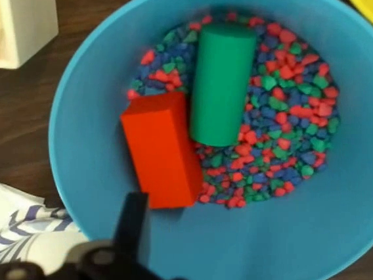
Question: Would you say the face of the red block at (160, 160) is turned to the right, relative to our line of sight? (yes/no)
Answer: no

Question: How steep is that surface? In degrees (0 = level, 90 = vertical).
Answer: 9 deg

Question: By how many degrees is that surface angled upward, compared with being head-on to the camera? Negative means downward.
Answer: -27

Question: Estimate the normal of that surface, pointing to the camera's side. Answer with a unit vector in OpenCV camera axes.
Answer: (-0.21, 0.40, -0.89)

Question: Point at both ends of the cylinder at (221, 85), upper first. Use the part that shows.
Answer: (230, 22) and (212, 146)

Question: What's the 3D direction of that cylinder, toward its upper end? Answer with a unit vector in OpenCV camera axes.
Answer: (0.11, -0.90, -0.42)

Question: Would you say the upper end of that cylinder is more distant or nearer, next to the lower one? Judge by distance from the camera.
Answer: nearer

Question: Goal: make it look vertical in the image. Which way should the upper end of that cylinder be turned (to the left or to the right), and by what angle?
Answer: turn it 8 deg left

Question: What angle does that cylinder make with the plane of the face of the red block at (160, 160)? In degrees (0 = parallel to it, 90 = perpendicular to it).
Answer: 1 deg

